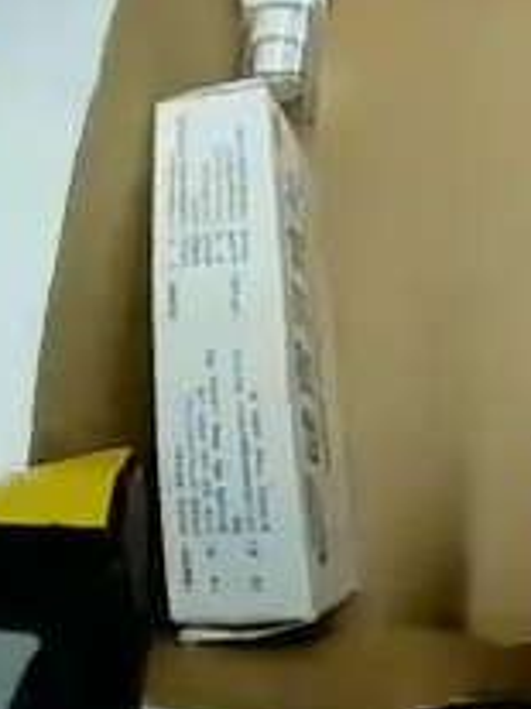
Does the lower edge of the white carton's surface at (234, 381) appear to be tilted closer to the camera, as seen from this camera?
Yes.
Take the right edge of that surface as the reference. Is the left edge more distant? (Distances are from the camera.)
Yes.
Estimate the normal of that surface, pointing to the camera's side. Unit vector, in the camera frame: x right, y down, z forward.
x=-0.15, y=-0.24, z=-0.96
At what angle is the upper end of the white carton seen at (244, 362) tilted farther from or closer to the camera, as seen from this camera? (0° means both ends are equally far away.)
15° farther.
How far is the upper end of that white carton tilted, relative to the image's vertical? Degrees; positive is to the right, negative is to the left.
-4
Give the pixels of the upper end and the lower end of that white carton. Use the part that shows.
(231, 84) and (268, 637)
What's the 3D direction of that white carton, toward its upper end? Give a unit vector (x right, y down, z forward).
x=-0.07, y=-0.97, z=0.24
